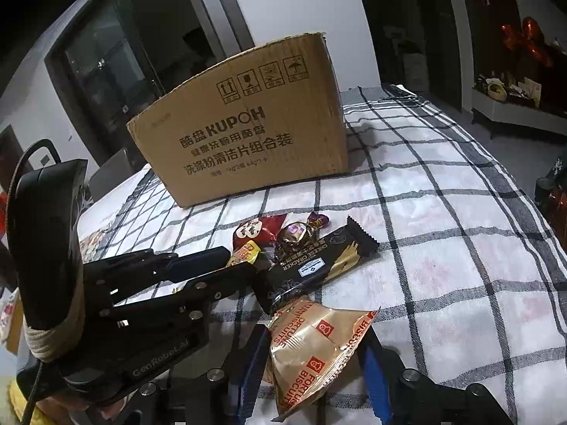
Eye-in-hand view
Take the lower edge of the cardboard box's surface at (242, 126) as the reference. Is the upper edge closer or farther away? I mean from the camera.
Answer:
Closer
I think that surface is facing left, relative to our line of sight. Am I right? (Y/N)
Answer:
Y
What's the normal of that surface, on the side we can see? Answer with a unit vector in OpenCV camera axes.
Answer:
(-0.17, 0.68, -0.72)
